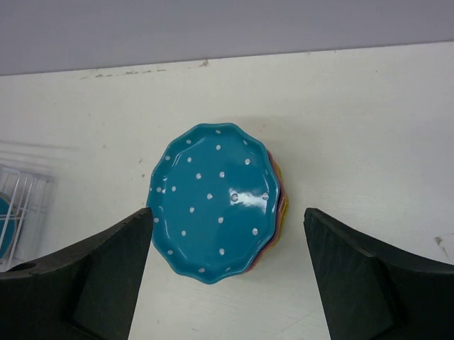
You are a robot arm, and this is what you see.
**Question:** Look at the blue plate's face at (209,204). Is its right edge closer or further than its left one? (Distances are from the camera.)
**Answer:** closer

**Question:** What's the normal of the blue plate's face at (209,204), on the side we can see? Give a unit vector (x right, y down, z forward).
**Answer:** (-0.45, -0.13, -0.88)

